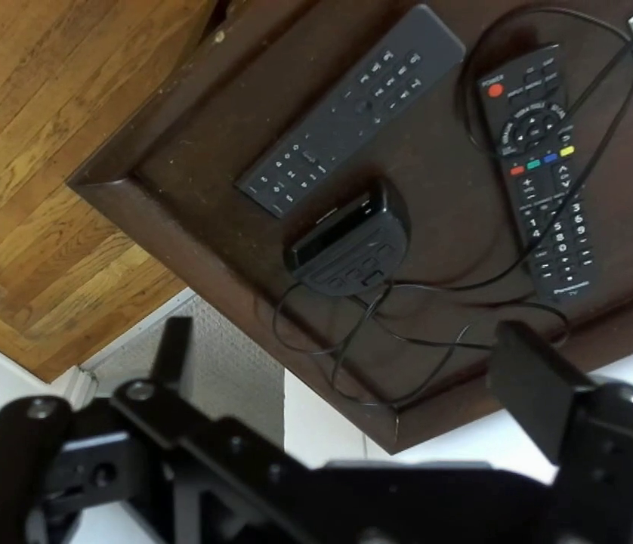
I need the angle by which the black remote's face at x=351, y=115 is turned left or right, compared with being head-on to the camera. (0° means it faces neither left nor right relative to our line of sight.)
4 degrees right
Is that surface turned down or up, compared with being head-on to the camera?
down
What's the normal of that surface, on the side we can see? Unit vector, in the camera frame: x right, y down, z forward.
x=0.00, y=0.65, z=-0.76
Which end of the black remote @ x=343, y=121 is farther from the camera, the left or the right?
the left end
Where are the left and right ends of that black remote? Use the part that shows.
x=253, y=204 and x=447, y=26
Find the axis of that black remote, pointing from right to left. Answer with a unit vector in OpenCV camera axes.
x=-0.71, y=0.54, z=0.45
